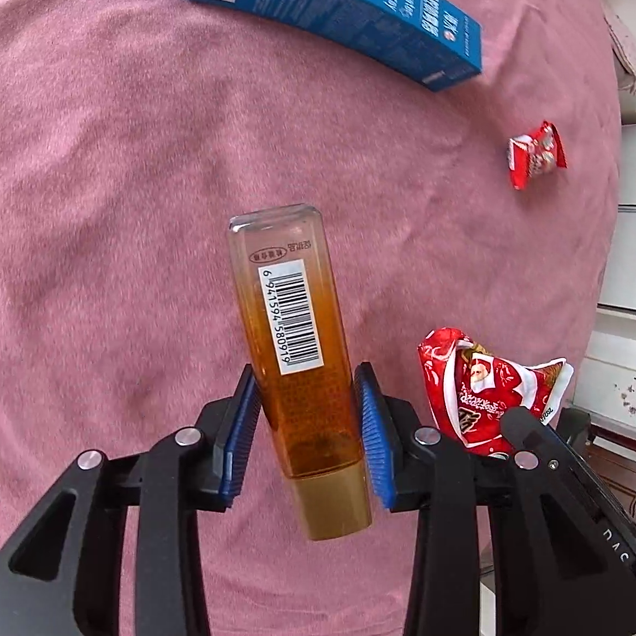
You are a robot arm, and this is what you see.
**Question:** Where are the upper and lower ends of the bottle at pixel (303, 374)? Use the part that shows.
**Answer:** (268, 209) and (341, 536)

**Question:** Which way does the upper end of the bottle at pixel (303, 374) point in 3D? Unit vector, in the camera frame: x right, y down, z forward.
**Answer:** x=-0.19, y=-0.96, z=-0.20

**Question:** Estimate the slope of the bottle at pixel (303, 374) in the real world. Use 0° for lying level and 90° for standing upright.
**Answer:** 3 degrees

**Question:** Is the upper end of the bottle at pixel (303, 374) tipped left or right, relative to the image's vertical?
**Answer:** Left

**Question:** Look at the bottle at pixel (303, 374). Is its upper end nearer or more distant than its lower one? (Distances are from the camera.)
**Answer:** Nearer

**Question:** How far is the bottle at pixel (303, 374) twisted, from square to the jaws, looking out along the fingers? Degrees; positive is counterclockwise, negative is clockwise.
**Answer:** 12

